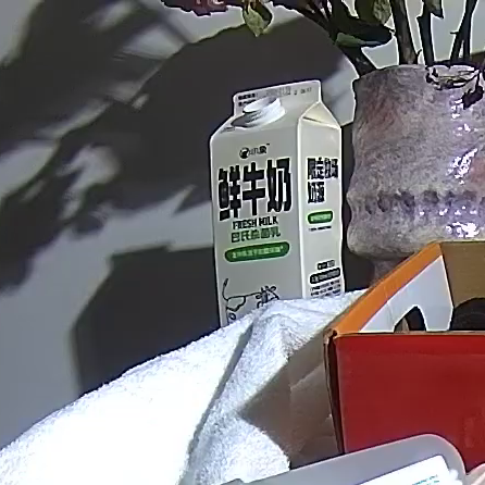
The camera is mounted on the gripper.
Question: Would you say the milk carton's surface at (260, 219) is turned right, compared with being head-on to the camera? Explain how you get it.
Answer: Normal (right, down, forward): [-0.48, 0.07, -0.87]
Result: no

